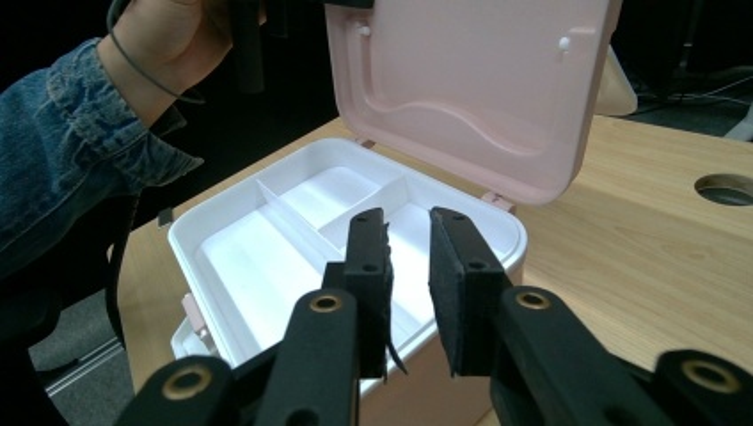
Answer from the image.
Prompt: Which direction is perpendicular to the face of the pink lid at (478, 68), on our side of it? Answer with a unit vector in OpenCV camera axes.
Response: [-0.79, 0.36, -0.50]

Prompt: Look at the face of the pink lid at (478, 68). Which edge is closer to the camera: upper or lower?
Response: upper

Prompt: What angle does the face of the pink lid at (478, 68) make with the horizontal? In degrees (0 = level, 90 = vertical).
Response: 78 degrees

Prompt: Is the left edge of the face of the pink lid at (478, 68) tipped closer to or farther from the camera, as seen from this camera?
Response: farther

